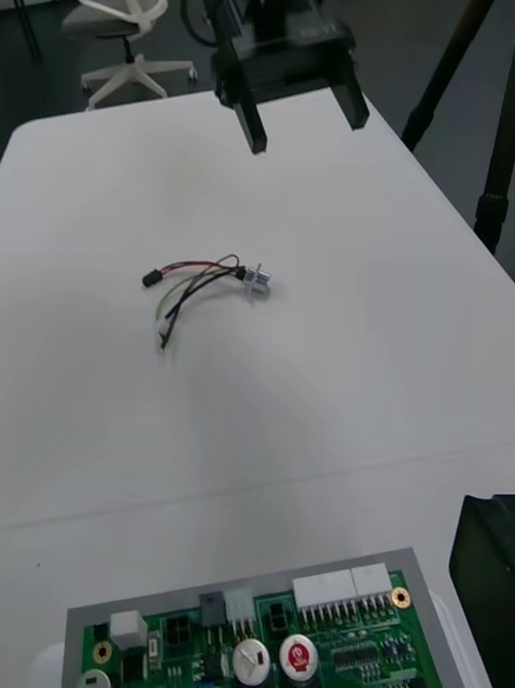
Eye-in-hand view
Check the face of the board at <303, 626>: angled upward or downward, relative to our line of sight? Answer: up
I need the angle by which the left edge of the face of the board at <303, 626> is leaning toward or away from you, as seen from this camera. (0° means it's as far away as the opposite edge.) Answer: toward by 3°
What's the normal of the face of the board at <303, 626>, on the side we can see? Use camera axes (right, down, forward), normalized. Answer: [-0.01, -0.57, -0.82]
